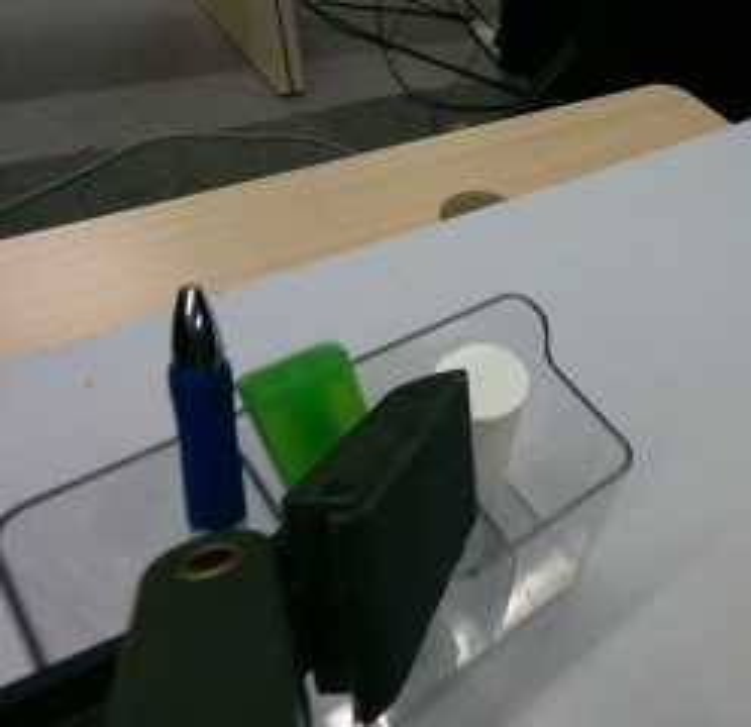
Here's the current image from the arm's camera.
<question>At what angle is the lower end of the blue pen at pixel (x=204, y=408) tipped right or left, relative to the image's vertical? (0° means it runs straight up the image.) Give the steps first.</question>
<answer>Ends: lower (x=220, y=530); upper (x=189, y=286)
Result: right by 7 deg</answer>
